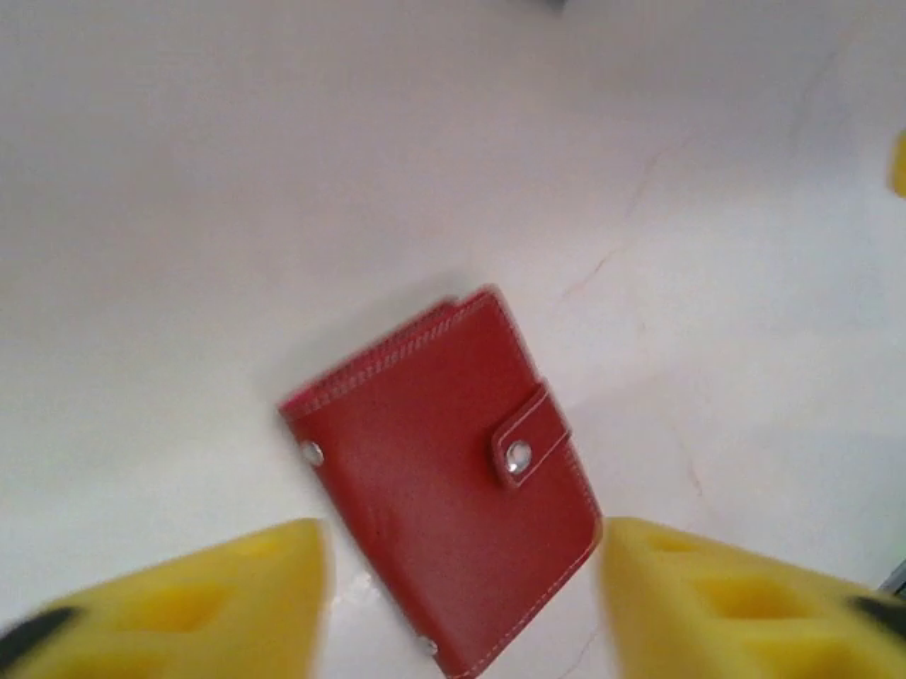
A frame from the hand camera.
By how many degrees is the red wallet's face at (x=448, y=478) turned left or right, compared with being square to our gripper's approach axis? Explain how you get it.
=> Normal (right, down, forward): [0.46, -0.05, -0.89]
Fingers: [0.01, -0.43, 0.90]
Result: 32° right
